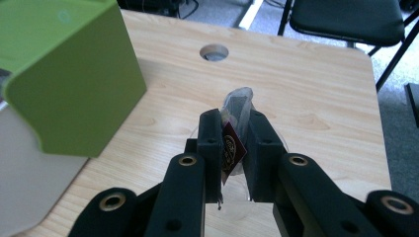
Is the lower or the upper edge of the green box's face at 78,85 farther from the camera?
lower
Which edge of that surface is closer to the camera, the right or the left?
left
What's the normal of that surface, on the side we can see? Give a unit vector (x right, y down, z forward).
[0.94, 0.26, -0.22]
